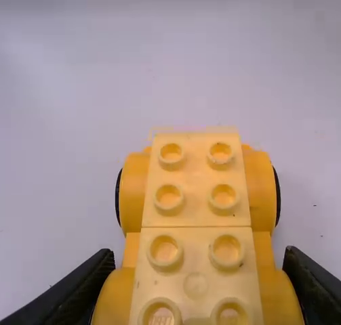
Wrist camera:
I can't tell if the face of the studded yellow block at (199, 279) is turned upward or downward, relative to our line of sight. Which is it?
Up.
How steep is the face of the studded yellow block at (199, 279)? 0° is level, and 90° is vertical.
2 deg.
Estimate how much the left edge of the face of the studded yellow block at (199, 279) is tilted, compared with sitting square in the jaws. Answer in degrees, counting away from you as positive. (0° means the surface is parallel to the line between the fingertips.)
1
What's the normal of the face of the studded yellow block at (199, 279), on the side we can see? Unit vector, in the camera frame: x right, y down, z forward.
(-0.12, -0.58, -0.80)
